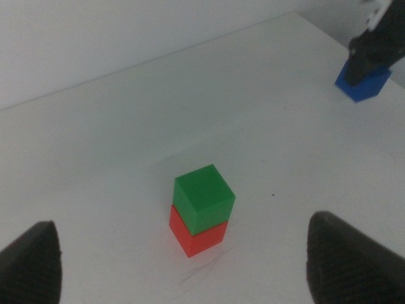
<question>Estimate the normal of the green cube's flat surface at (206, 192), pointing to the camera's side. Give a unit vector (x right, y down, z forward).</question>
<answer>[0.06, -0.66, -0.75]</answer>
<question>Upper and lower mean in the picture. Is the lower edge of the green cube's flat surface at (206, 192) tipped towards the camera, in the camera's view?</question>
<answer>Yes</answer>
